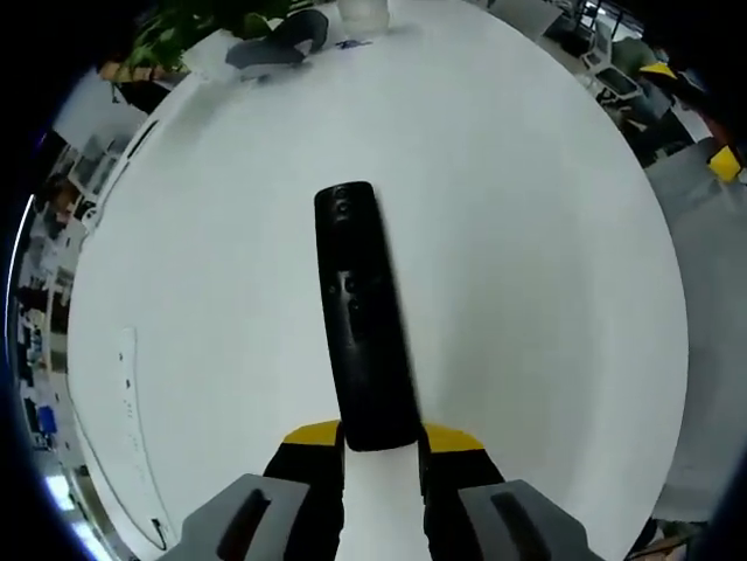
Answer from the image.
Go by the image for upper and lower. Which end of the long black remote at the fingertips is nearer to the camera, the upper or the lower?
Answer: Lower
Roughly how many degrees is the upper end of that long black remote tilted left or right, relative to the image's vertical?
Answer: 9 degrees left
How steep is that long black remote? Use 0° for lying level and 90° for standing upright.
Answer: 2 degrees
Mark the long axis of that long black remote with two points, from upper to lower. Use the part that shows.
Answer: (343,183) and (388,448)
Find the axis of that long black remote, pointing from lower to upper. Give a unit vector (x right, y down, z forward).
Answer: (-0.16, -0.95, 0.25)
